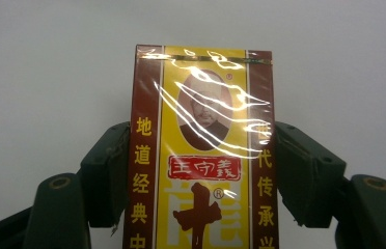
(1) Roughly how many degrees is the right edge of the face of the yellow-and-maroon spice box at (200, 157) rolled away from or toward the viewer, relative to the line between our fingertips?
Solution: 0 deg
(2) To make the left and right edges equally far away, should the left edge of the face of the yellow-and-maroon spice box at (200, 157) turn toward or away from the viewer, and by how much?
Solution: Turn it 6 deg away from the viewer
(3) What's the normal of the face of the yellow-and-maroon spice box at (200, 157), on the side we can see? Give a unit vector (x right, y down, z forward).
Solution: (0.07, -0.19, -0.98)
